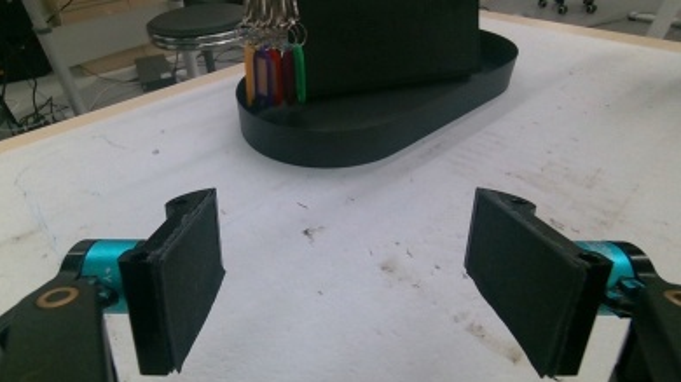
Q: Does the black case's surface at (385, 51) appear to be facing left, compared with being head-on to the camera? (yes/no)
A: No
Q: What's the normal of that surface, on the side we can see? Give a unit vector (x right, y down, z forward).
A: x=0.30, y=0.25, z=-0.92
